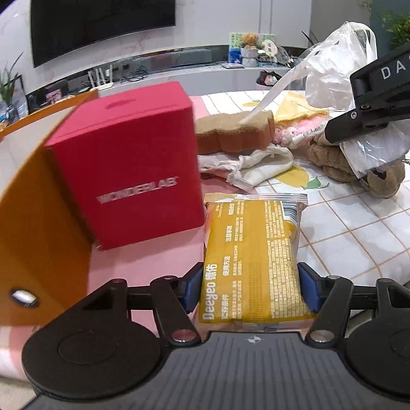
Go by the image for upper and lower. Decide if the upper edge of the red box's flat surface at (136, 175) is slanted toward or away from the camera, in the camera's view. Toward
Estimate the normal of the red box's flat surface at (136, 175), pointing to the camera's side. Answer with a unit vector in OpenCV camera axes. [0.24, 0.62, -0.74]
